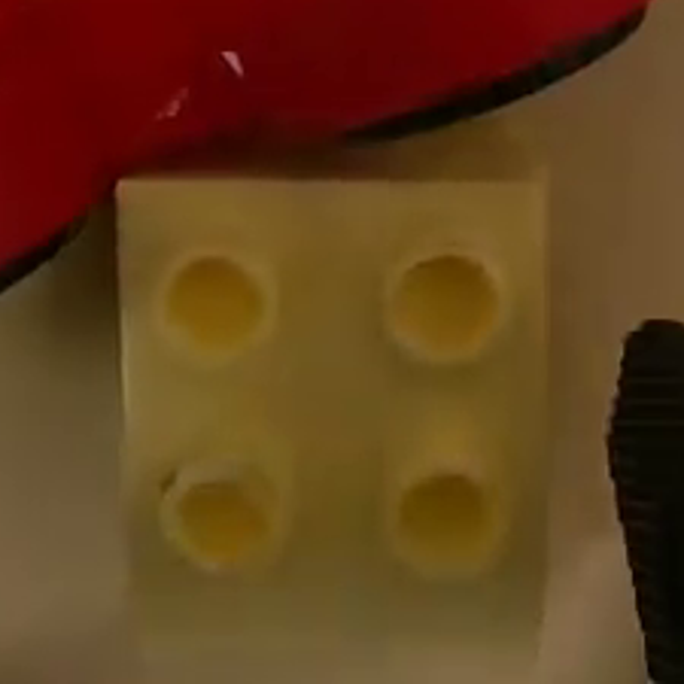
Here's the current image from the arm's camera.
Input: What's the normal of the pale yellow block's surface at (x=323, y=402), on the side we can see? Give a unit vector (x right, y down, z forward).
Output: x=0.00, y=0.34, z=-0.94
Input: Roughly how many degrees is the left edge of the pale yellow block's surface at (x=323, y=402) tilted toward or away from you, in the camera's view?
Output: 1° away
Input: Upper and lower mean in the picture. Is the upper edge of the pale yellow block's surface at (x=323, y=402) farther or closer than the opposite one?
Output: Closer
